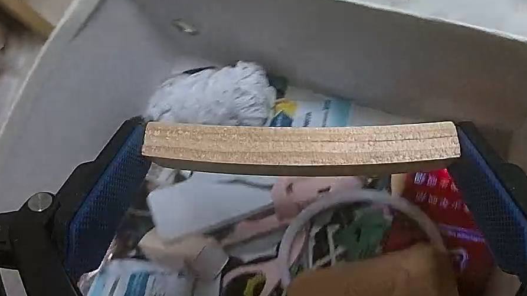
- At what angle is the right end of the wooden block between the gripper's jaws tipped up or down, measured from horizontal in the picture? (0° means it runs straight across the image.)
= 1° down
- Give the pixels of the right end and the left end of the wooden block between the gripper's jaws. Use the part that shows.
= x=459, y=145 and x=143, y=141
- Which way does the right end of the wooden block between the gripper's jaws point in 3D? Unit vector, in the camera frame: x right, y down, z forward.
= [0.99, 0.03, -0.12]
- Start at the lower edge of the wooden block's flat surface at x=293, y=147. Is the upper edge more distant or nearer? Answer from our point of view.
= more distant
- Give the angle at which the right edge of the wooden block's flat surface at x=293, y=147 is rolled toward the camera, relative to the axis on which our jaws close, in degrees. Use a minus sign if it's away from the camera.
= 1
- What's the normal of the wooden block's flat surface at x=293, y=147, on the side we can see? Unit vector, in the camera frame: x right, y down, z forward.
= [-0.11, -0.28, -0.95]
